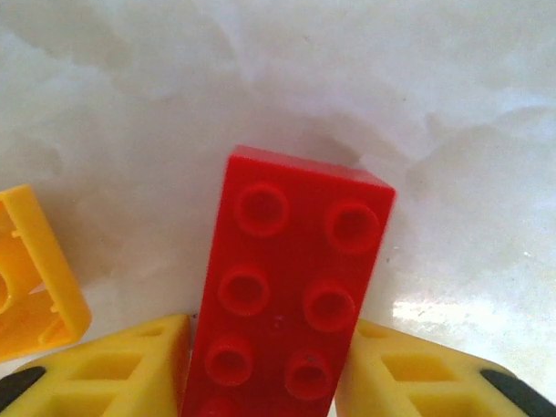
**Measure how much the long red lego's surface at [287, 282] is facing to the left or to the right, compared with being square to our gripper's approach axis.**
Left by 3°

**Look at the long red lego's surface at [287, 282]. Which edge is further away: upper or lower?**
Lower

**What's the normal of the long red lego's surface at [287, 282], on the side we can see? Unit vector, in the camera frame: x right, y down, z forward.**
x=-0.01, y=0.26, z=-0.96

